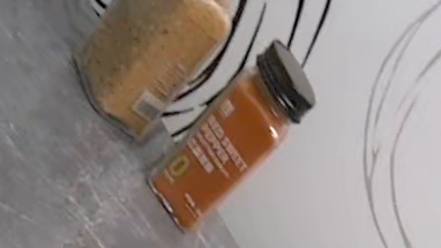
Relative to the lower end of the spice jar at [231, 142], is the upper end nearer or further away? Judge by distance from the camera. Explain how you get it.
Ends: upper [301, 66]; lower [167, 211]
Axis, lower to upper (right, down, forward): [0.73, -0.65, -0.23]
Result: nearer
